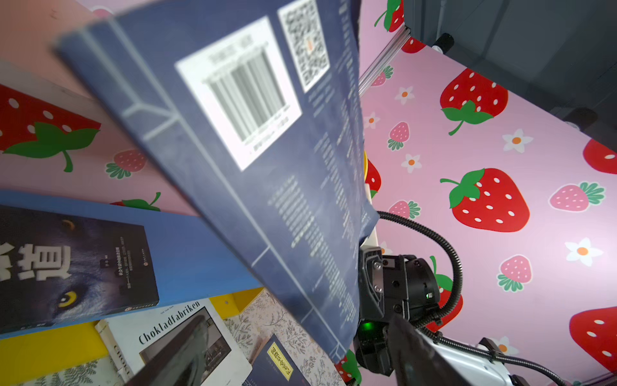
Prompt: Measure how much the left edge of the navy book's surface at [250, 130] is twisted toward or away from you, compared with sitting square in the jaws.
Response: Toward by 50 degrees

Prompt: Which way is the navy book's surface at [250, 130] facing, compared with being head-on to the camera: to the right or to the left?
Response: Right

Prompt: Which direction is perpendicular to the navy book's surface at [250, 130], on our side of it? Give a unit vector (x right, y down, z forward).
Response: [0.80, 0.17, -0.58]

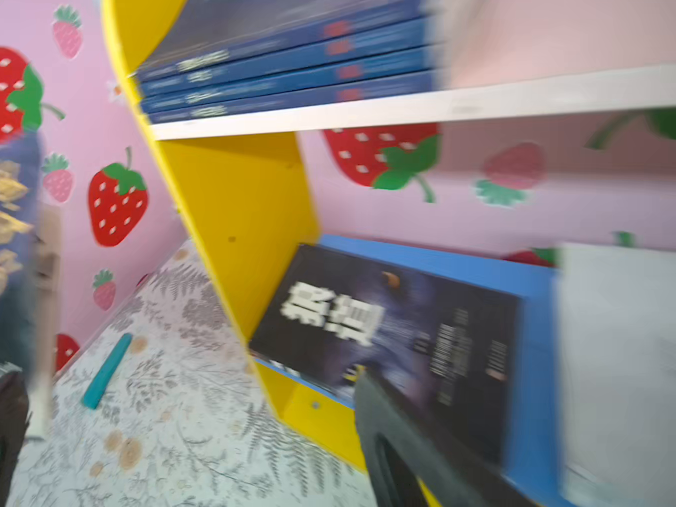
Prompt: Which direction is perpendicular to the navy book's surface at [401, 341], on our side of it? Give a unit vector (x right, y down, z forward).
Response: [-0.13, -0.71, -0.70]

